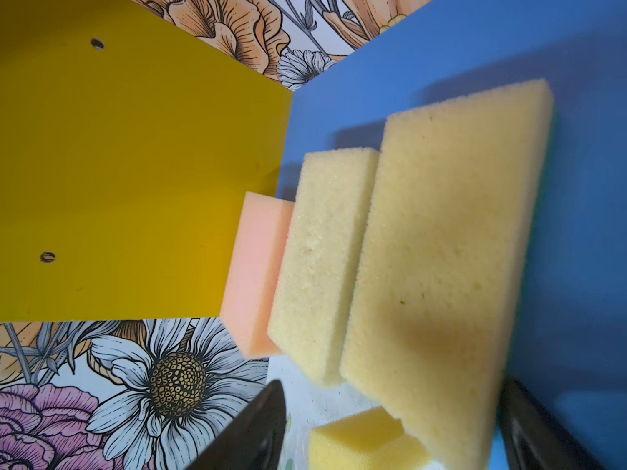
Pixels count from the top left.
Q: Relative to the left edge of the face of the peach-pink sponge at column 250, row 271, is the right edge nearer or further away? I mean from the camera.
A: Nearer.
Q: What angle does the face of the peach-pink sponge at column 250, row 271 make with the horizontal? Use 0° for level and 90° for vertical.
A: 4 degrees.
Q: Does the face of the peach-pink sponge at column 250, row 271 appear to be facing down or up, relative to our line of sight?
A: Up.
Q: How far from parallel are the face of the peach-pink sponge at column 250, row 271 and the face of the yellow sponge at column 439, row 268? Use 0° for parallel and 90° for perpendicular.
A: 4 degrees.
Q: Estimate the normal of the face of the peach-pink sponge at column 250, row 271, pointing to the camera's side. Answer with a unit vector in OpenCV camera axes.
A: x=-0.83, y=-0.15, z=-0.53
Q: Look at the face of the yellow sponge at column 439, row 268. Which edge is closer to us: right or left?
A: The right edge.
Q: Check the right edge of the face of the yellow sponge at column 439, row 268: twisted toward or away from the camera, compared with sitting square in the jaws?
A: Toward the camera.
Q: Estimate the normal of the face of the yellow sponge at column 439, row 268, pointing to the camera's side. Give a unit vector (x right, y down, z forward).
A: x=-0.87, y=-0.14, z=-0.47
